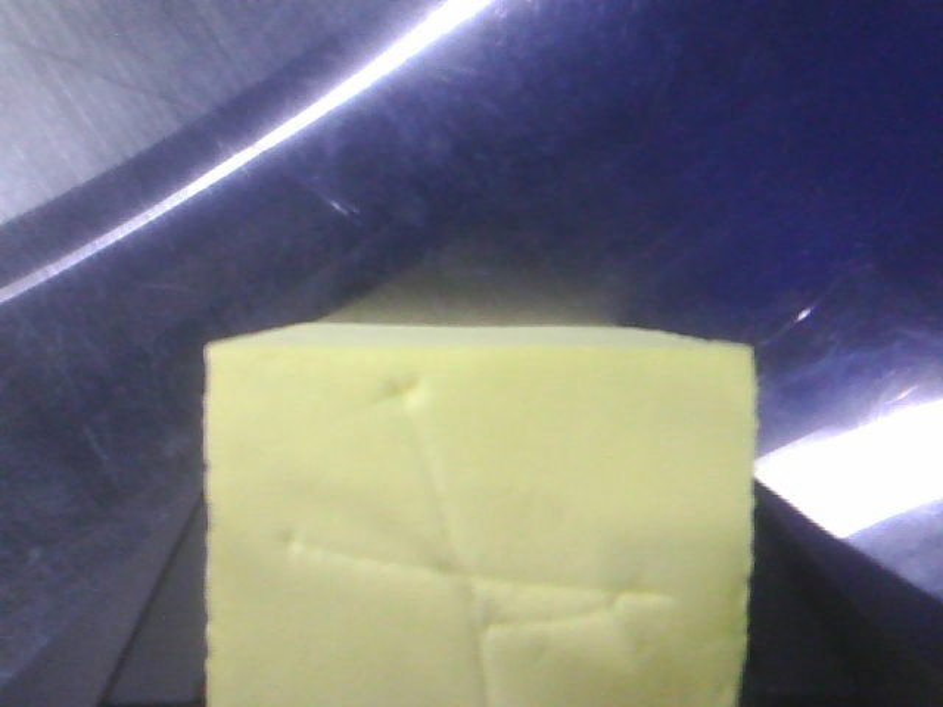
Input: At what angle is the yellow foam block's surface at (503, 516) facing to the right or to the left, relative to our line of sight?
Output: 0 deg
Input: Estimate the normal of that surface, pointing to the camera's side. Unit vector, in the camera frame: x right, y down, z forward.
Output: (-0.05, -0.05, -1.00)
